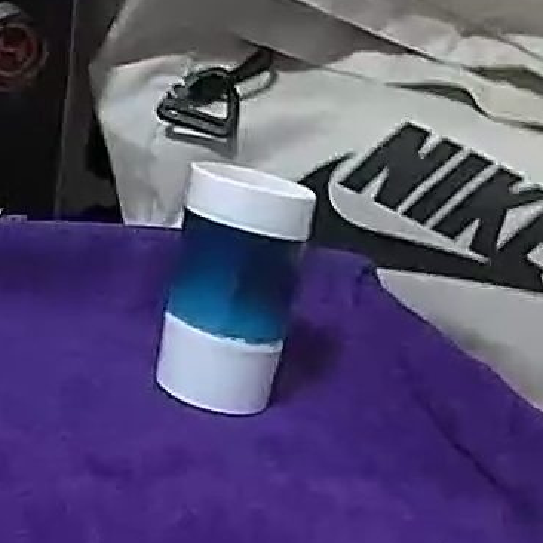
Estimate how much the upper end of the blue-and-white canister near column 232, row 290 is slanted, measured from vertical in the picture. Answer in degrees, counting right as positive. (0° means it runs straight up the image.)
11

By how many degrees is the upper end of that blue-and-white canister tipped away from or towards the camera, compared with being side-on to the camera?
16 degrees towards

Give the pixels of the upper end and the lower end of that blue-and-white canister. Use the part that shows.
column 255, row 169 and column 206, row 411

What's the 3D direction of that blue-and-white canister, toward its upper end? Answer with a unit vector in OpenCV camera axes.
[0.24, -0.94, -0.25]

